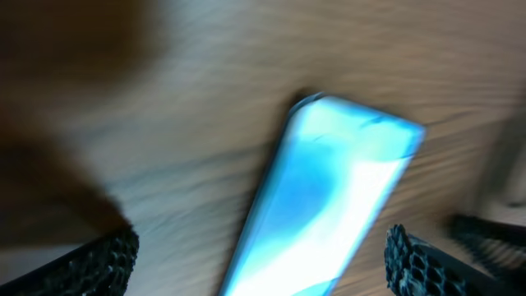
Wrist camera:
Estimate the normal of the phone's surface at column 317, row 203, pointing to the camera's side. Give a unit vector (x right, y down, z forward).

(0.38, 0.44, -0.81)

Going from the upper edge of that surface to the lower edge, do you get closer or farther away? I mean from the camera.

Farther away

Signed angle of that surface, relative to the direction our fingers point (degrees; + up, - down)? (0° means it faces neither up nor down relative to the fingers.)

-2

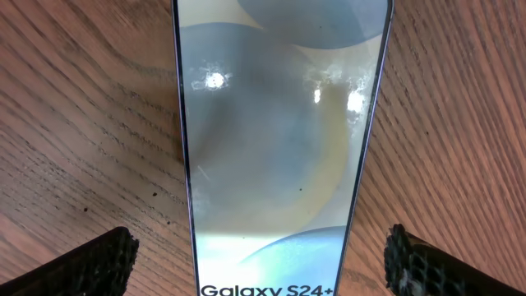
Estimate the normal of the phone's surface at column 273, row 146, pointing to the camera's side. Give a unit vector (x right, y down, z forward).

(0.01, 0.37, -0.93)

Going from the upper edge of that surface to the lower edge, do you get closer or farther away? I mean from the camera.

Farther away

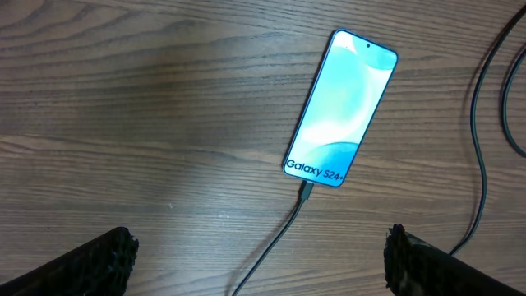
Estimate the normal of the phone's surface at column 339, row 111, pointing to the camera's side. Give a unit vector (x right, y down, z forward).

(0.11, 0.30, -0.95)

